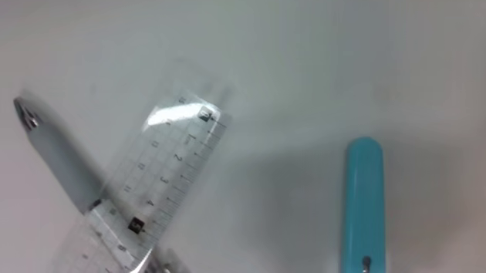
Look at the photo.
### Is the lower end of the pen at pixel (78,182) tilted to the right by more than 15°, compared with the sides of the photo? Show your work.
Ends: lower (136,266); upper (18,97)
Result: yep

